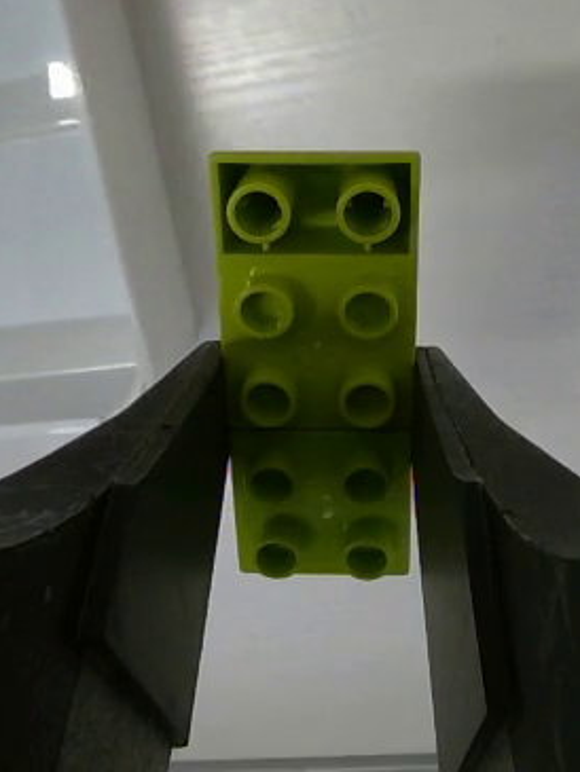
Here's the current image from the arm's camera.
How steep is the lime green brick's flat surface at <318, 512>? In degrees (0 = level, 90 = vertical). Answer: 7°
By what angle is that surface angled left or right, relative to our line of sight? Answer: 1° left
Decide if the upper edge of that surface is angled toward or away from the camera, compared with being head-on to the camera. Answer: toward
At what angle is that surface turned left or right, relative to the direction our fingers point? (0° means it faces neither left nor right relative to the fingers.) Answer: 2° right
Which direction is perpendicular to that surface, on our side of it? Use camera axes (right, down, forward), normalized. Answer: (-0.05, 0.43, -0.90)
